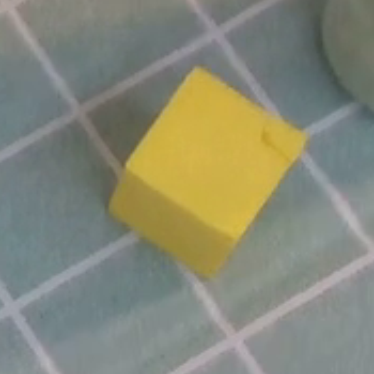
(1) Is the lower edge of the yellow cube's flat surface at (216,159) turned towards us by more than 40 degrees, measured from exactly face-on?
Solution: No
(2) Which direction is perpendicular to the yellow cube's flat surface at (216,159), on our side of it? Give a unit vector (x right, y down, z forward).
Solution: [0.15, -0.34, -0.93]
